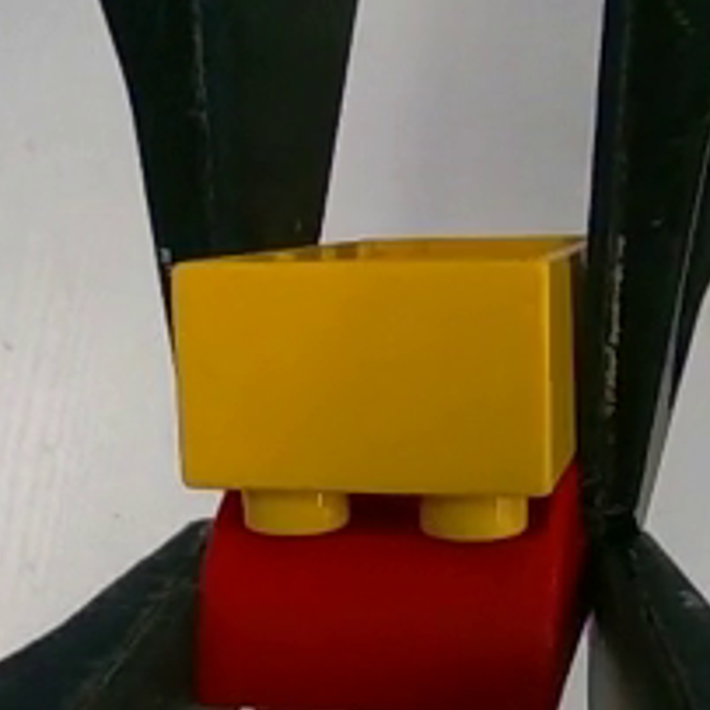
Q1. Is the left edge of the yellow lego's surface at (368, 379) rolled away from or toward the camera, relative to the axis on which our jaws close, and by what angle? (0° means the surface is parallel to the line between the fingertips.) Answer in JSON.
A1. {"direction": "away", "degrees": 8}

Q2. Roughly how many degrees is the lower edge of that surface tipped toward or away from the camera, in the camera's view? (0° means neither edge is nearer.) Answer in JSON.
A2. {"direction": "away", "degrees": 7}

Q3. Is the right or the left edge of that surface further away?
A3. Left.

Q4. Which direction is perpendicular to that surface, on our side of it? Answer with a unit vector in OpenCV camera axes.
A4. [-0.22, 0.11, -0.97]

